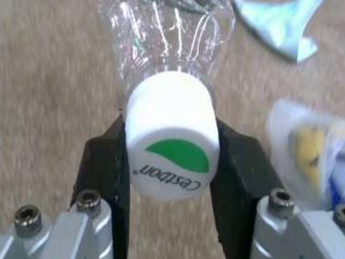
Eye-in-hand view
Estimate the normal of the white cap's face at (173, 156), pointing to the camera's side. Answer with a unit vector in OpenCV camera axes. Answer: [0.08, 0.65, -0.76]
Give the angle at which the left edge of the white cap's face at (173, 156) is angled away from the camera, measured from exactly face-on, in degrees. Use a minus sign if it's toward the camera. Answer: -7
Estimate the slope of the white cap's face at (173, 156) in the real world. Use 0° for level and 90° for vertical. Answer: 90°
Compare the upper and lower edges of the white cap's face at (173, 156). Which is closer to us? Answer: upper
